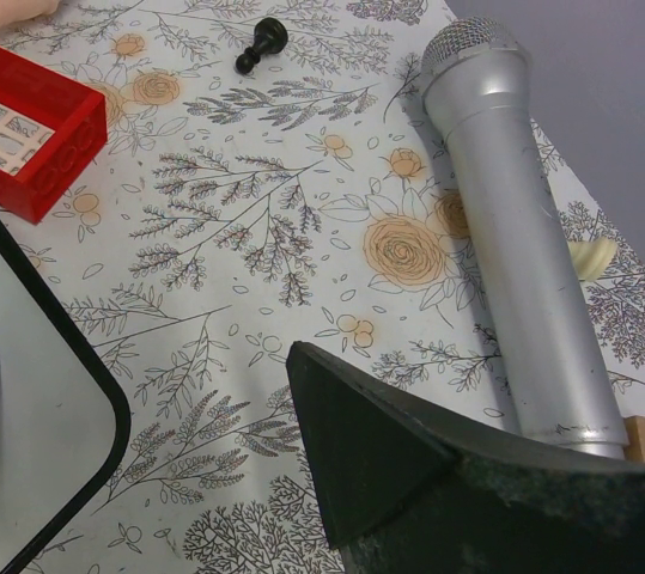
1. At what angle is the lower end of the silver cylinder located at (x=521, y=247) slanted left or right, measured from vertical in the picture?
right by 15°
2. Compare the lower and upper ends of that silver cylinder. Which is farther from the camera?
upper
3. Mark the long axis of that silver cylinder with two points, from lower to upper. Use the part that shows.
(x=579, y=458) and (x=466, y=48)
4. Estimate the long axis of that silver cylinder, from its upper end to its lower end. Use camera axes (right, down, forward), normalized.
[0.09, 0.92, -0.38]
